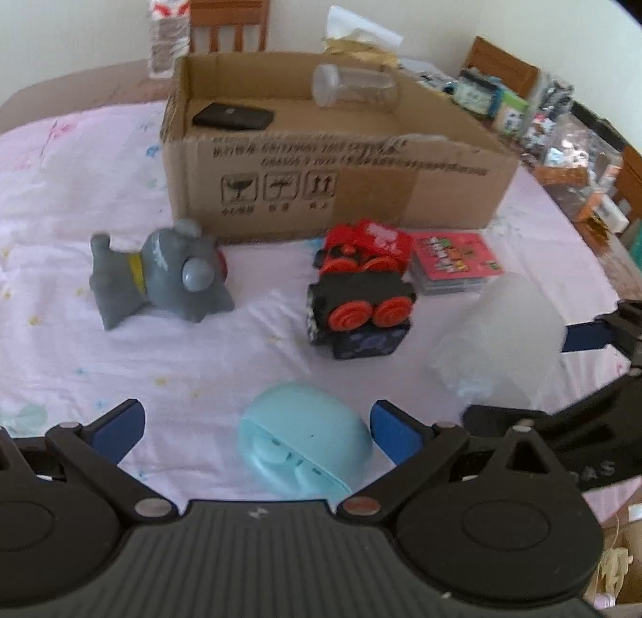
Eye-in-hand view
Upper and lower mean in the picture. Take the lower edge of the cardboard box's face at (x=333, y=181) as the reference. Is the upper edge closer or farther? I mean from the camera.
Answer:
closer
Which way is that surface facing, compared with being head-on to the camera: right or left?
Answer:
right
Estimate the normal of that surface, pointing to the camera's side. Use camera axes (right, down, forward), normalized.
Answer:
(0.27, 0.79, -0.54)
